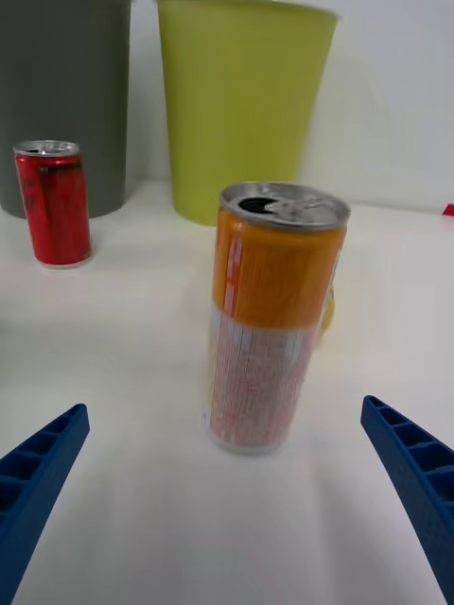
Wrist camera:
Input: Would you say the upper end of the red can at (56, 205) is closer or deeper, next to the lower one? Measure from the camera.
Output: Closer
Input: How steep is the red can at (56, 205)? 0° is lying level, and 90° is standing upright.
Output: 88°
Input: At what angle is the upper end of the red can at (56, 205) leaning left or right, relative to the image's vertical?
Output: 8° left
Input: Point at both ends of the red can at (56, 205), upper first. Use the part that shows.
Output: (47, 140) and (64, 265)
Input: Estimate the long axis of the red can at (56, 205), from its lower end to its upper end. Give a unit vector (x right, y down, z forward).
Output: x=0.11, y=-0.84, z=-0.54
